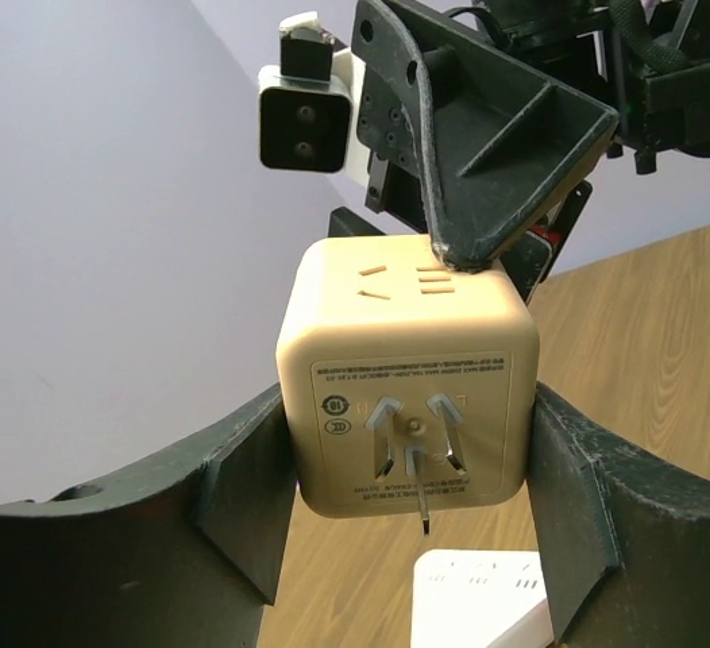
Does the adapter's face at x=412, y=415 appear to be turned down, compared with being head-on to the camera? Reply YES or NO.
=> YES
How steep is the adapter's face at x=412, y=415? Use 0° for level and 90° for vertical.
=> 87°
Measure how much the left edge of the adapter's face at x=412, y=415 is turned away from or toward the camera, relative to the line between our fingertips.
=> 6° toward
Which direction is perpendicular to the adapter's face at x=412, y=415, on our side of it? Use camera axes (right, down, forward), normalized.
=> (-0.03, 0.41, -0.91)
